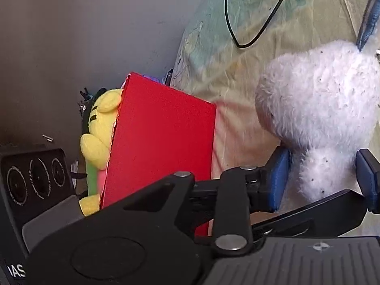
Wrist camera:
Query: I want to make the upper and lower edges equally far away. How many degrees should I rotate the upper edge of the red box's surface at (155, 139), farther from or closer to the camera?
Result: turn it 19° closer to the camera
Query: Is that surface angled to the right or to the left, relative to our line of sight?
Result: right
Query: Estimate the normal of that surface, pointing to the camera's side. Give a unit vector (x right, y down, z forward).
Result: [0.40, -0.30, -0.87]
